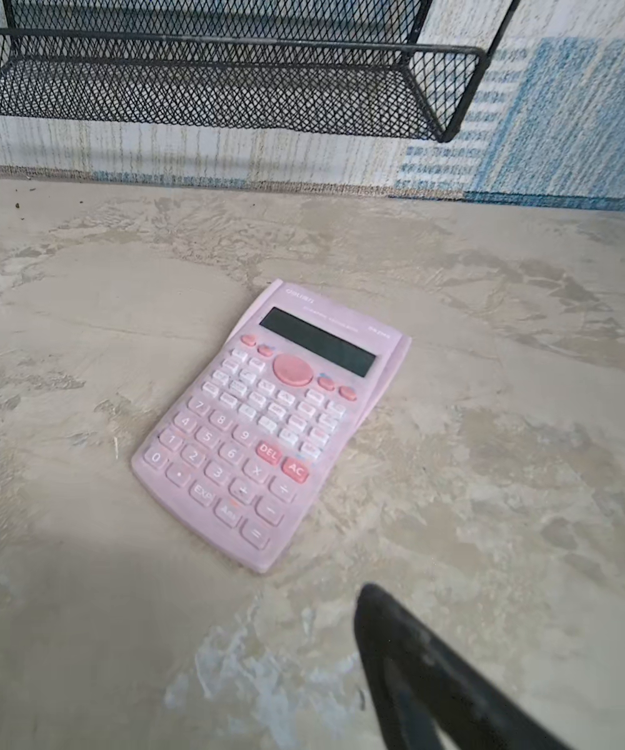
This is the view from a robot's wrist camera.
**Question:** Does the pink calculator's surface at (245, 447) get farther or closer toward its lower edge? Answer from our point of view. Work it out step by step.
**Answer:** Normal (right, down, forward): x=0.22, y=-0.63, z=-0.74
Result: closer

